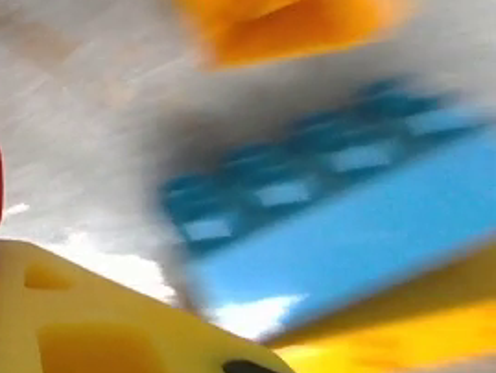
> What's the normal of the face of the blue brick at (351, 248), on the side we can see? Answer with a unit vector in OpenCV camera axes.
x=0.33, y=0.35, z=-0.88
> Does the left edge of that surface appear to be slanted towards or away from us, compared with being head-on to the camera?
towards us
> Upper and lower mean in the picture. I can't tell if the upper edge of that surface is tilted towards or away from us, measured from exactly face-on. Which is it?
towards us
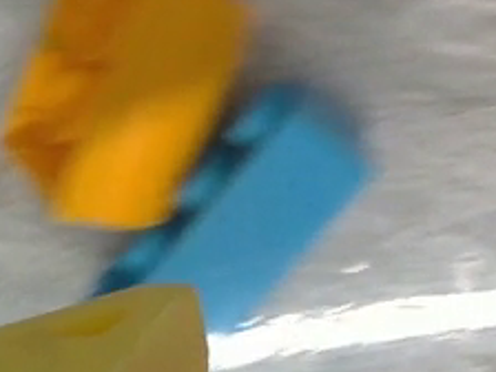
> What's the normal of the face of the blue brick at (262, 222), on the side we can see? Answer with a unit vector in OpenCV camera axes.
x=-0.12, y=0.27, z=-0.95
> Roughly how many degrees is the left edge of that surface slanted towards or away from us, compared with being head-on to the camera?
away from us by 6°
